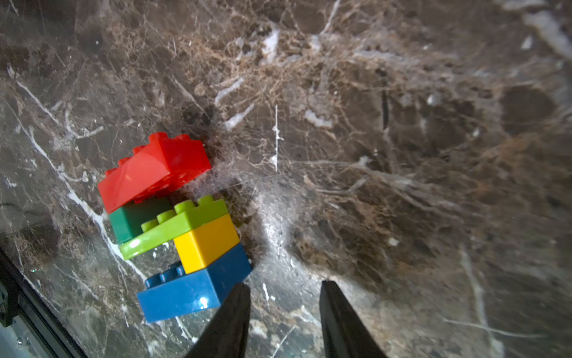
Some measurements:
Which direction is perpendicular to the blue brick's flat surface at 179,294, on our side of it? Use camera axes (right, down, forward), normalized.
x=-0.35, y=0.13, z=-0.93

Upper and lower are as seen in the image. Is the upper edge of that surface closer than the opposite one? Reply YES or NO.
YES

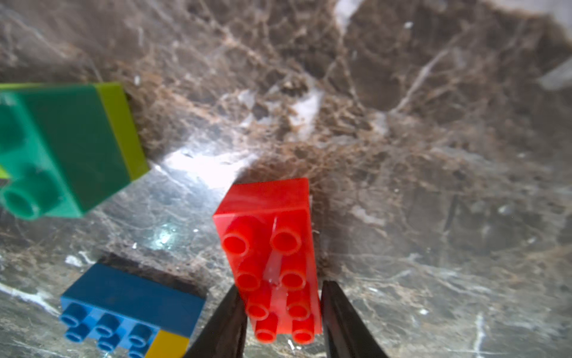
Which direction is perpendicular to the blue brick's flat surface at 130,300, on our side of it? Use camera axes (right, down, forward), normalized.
x=0.35, y=-0.81, z=-0.48

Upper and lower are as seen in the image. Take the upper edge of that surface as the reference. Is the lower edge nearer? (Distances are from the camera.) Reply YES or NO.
YES

